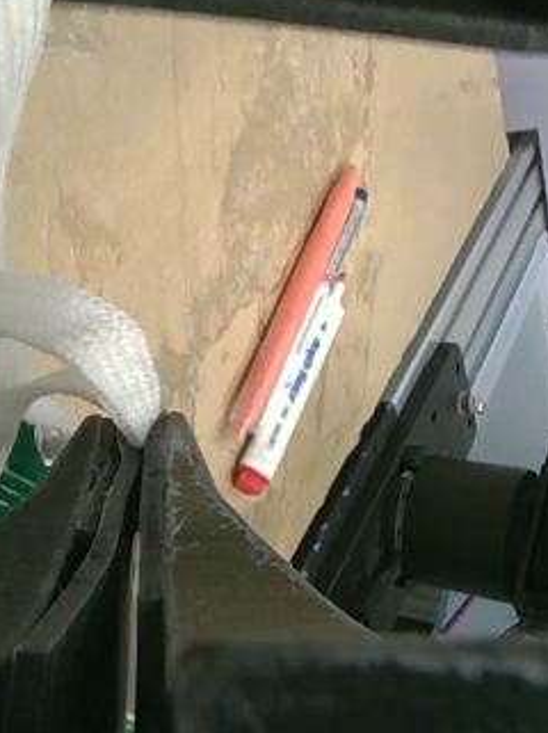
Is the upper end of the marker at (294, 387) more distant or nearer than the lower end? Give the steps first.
Ends: upper (342, 282); lower (245, 494)
Axis, lower to upper (right, down, forward): [0.38, -0.78, 0.50]
Result: more distant
